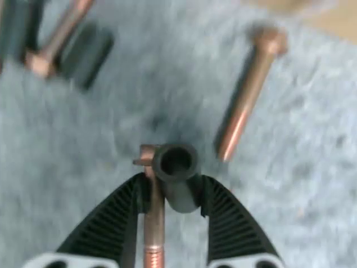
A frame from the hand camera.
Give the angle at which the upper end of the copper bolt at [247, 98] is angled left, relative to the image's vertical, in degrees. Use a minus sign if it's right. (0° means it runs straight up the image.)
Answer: -23
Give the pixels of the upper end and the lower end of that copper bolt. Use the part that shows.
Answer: [276, 28] and [221, 160]
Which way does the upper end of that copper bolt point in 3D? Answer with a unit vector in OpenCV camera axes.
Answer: [0.38, -0.92, -0.03]
